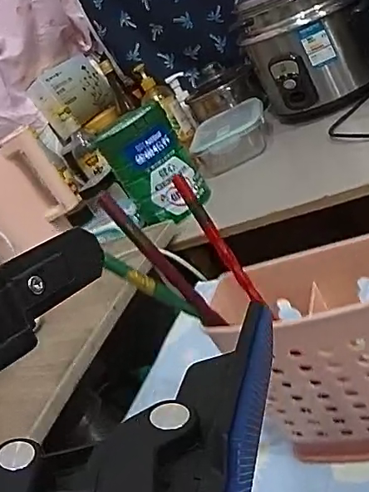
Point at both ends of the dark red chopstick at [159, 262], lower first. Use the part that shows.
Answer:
[222, 328] and [99, 193]
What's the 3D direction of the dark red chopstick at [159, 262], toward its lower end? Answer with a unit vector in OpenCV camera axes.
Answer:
[0.66, 0.73, 0.19]
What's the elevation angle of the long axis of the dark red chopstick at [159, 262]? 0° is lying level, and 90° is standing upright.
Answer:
76 degrees
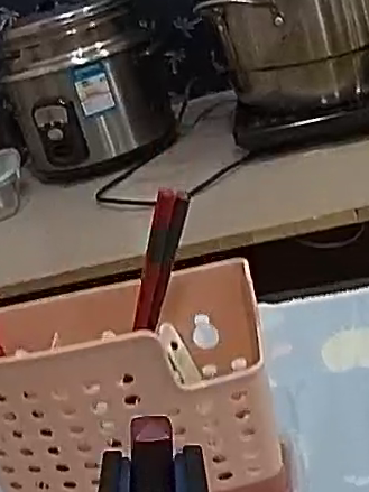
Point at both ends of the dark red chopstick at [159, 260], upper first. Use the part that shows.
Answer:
[175, 190] and [143, 331]
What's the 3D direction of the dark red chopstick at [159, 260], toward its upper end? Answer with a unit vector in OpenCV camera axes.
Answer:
[0.20, -0.82, -0.54]
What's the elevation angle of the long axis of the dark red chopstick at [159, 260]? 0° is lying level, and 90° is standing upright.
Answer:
63 degrees
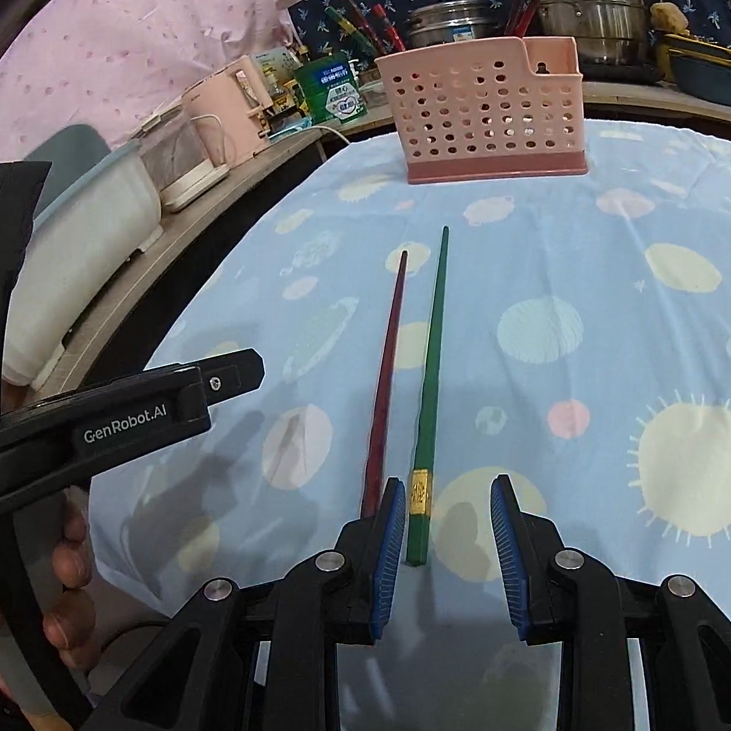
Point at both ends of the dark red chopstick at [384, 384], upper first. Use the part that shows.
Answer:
[405, 250] and [369, 518]
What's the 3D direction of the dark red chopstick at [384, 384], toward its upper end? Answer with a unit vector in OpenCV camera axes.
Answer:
[0.14, -0.75, 0.64]
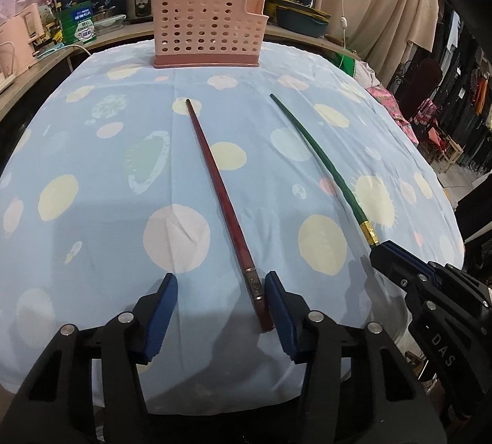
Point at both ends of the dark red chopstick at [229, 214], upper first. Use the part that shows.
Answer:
[186, 99] and [269, 330]
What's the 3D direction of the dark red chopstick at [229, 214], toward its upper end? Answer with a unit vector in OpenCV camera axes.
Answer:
[-0.33, -0.86, 0.39]
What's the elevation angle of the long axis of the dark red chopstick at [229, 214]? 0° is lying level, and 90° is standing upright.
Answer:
1 degree
